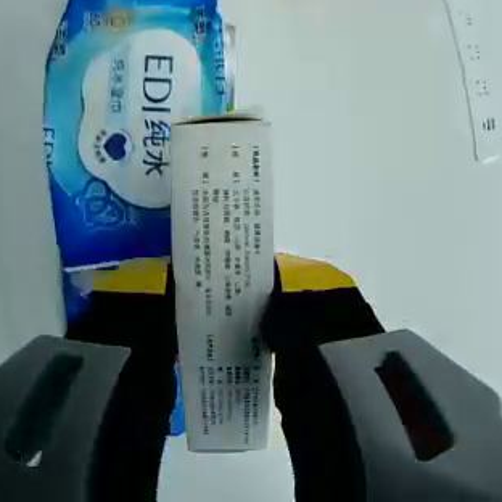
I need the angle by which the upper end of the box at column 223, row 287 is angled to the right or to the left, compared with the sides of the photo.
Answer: Right by 2 degrees.
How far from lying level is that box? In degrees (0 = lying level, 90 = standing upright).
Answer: 0 degrees.
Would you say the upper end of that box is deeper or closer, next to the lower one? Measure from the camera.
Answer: Closer.
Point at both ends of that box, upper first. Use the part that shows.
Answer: column 229, row 116 and column 215, row 452
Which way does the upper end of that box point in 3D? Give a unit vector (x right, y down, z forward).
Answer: x=0.04, y=-0.97, z=-0.23
